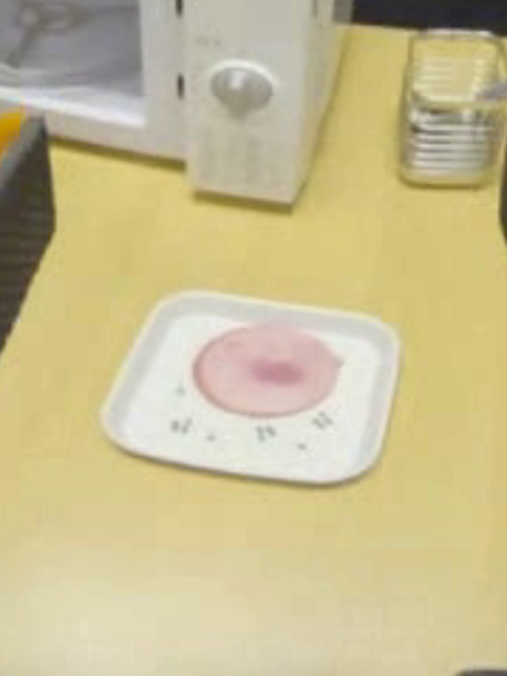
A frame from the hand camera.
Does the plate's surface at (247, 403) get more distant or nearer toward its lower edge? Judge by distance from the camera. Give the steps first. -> Normal (right, down, forward): (0.03, -0.52, -0.85)
Result: Nearer
